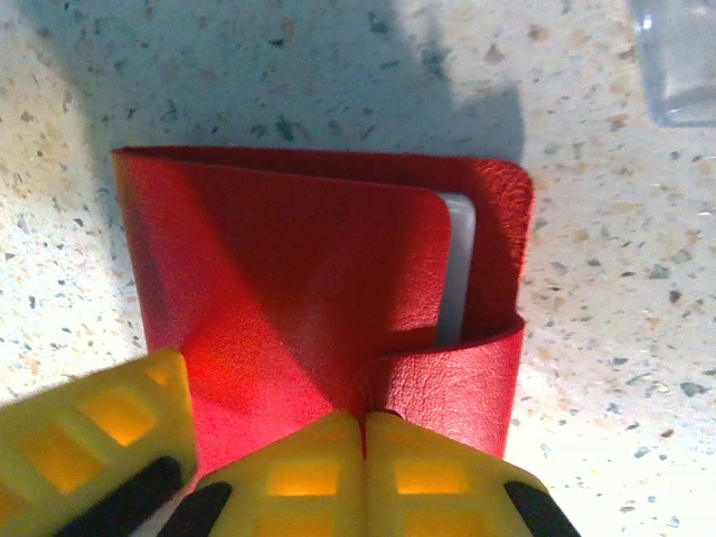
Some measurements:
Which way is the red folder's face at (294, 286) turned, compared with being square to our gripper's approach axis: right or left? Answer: left
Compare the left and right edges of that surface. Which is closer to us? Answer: the right edge
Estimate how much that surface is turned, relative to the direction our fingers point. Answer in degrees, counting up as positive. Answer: 6
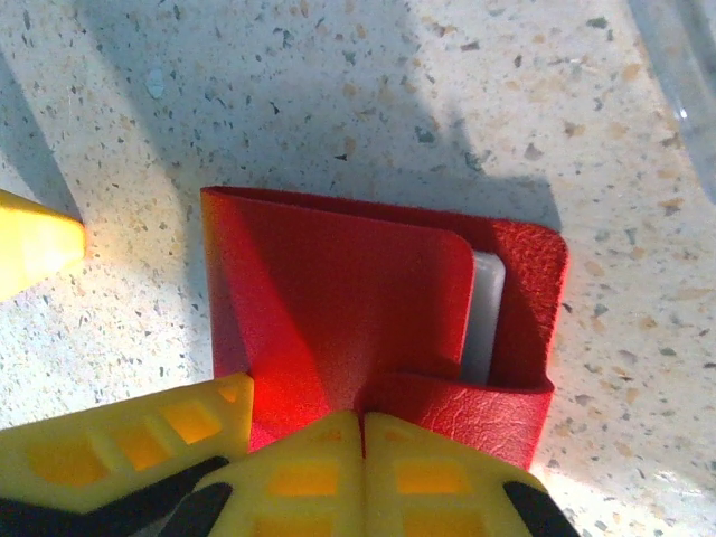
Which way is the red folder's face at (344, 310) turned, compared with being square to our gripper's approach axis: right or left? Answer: left
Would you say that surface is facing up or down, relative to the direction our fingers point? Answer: up
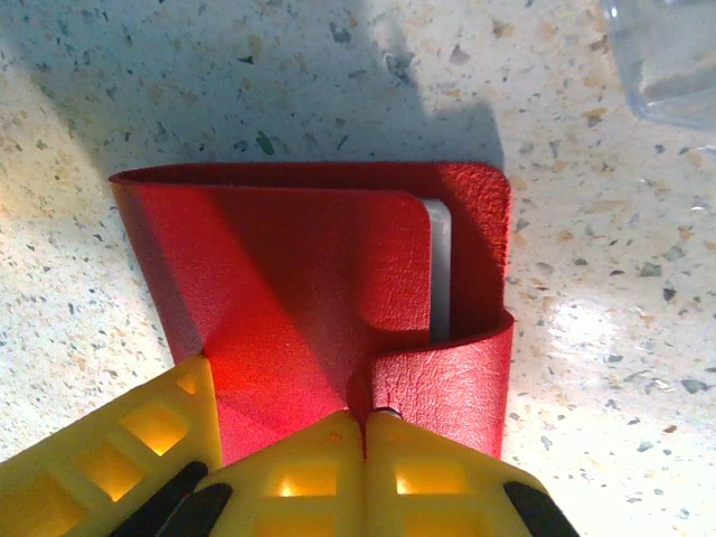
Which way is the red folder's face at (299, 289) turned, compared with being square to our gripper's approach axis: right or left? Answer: left
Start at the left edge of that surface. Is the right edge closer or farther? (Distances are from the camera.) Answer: closer
